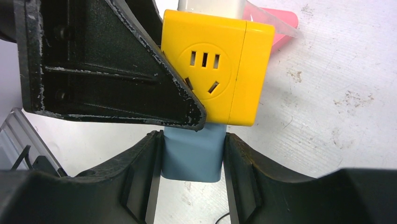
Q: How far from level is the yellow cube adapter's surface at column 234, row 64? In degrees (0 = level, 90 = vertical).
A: 38°
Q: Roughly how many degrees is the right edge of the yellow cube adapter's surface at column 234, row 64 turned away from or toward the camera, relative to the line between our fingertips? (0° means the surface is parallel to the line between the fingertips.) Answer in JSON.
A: {"direction": "none", "degrees": 0}
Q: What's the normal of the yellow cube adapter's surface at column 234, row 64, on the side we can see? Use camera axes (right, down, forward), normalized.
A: (0.02, 0.28, -0.96)
